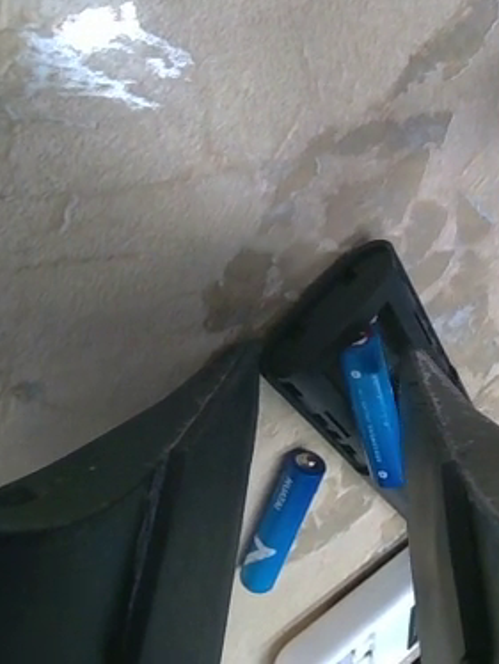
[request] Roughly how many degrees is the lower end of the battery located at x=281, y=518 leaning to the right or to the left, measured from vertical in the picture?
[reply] left by 23°
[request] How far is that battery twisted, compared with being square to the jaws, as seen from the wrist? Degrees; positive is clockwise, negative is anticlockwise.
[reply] 23
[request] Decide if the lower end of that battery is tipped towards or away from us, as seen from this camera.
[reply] away
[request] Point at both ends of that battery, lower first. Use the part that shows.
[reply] x=250, y=591 and x=309, y=451
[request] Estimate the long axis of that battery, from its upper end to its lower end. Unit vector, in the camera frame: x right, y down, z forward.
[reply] x=-0.29, y=0.84, z=0.46
